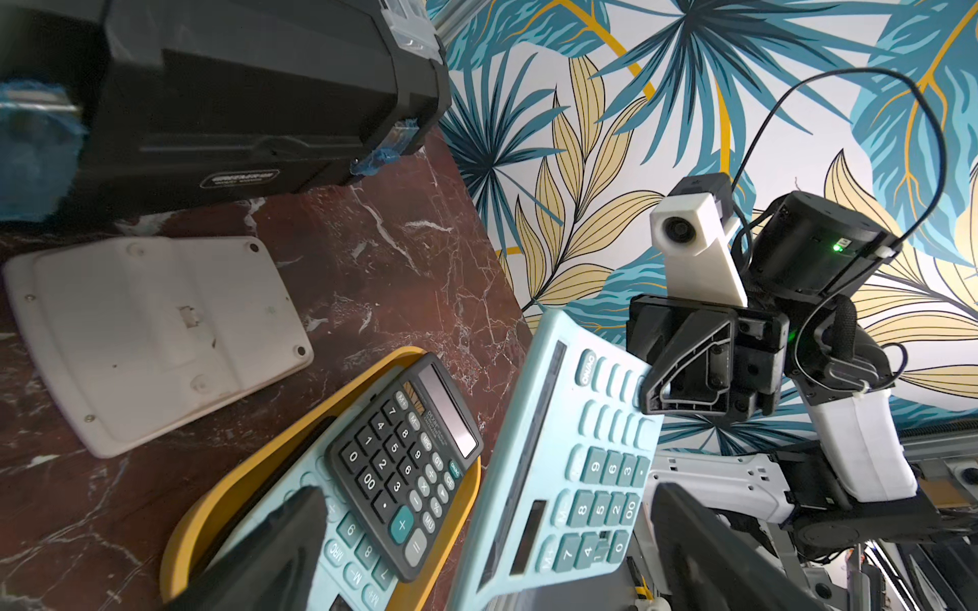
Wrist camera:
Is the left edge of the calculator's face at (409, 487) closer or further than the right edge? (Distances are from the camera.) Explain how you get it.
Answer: Normal (right, down, forward): [0.83, -0.38, -0.41]
Result: Closer.
